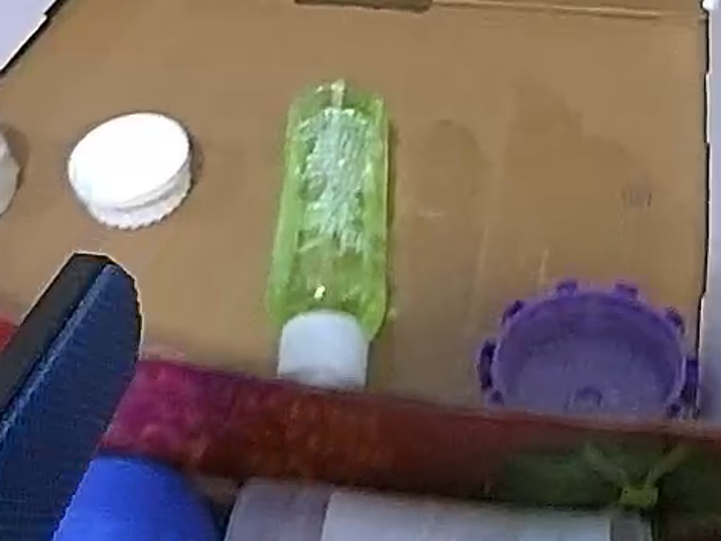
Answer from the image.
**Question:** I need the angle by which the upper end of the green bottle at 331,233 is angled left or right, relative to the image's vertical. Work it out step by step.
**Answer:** Ends: upper 339,81; lower 325,385
Result: right by 3 degrees

